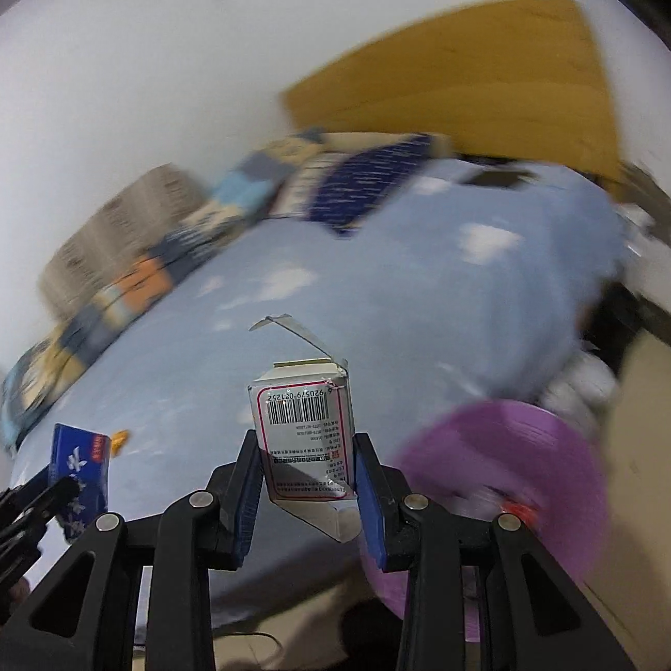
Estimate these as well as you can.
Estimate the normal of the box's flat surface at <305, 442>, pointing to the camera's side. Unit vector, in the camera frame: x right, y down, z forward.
(-0.03, 0.02, -1.00)
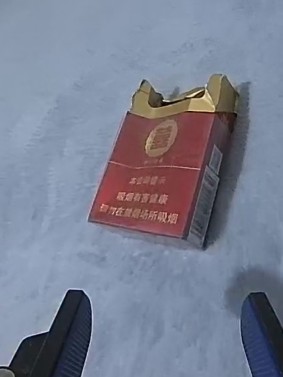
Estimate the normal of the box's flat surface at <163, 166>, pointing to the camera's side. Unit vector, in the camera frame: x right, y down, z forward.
(-0.56, -0.38, -0.73)
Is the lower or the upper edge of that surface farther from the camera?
The upper edge.
